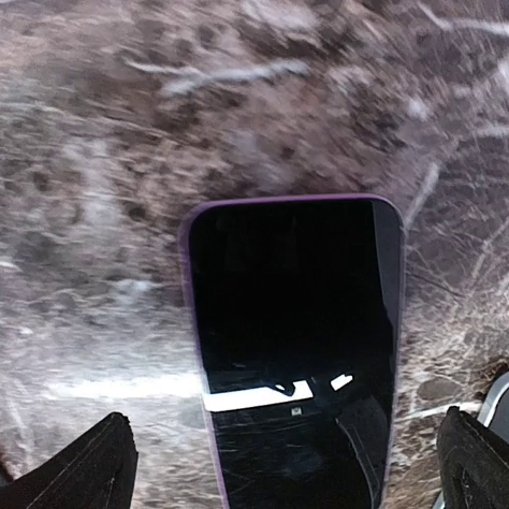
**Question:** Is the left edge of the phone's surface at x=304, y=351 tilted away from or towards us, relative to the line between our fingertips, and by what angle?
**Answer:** towards us by 5°

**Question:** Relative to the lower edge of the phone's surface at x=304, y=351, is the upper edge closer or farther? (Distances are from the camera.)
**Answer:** closer

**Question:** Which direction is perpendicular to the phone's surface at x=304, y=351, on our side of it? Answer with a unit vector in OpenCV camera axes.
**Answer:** [0.00, 0.22, -0.98]

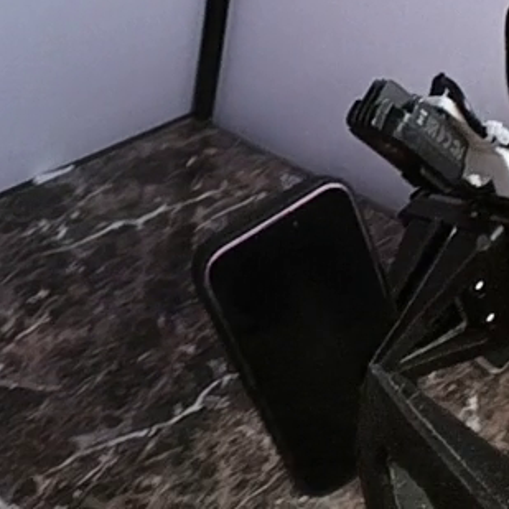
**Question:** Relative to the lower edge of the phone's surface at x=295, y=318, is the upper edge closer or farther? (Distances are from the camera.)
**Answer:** closer

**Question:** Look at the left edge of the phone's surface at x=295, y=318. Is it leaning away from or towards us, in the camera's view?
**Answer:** towards us

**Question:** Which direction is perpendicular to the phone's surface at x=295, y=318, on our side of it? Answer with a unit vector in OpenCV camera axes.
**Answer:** [0.34, 0.22, -0.92]

